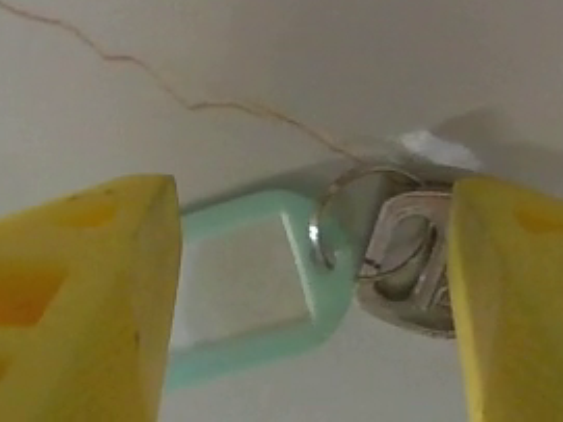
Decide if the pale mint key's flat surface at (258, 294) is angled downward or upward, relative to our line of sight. Downward
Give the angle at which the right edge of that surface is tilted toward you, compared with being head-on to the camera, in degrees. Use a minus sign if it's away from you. 9
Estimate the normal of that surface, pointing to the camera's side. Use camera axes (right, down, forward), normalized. (-0.10, 0.55, -0.83)
